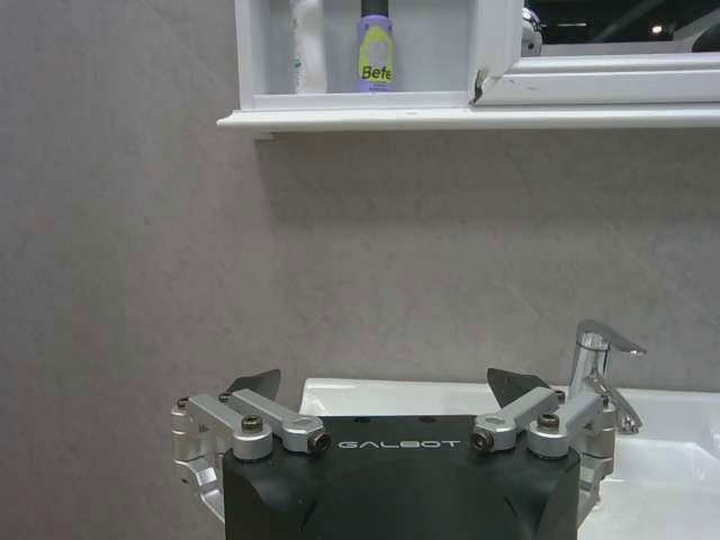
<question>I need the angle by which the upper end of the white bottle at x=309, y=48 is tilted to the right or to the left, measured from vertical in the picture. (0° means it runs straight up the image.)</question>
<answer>Left by 4 degrees.</answer>
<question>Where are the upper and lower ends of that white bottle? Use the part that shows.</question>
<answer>x=305, y=0 and x=312, y=93</answer>
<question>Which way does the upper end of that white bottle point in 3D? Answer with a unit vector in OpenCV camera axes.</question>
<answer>x=-0.07, y=-1.00, z=-0.06</answer>
